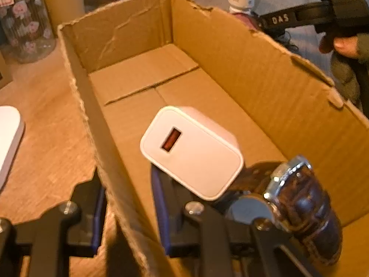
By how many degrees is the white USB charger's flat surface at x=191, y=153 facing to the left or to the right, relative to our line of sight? Left by 10°
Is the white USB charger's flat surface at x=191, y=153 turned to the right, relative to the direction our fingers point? Nope
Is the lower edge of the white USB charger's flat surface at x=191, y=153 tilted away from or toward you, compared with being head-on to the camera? Away
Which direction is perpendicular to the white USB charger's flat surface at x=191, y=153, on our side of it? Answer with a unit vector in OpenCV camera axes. [-0.19, 0.14, -0.97]
